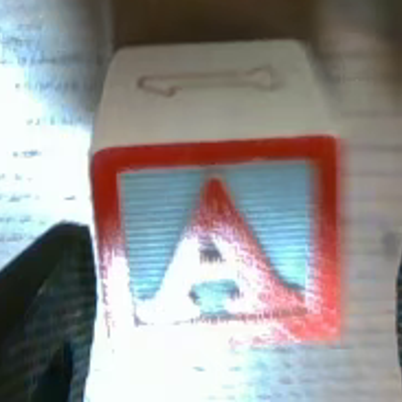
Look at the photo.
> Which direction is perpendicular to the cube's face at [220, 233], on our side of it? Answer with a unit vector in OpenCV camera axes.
x=0.04, y=0.51, z=-0.86
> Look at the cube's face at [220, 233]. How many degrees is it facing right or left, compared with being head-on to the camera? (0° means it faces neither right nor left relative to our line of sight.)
4° right
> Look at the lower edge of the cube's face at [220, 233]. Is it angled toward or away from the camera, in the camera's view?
away from the camera
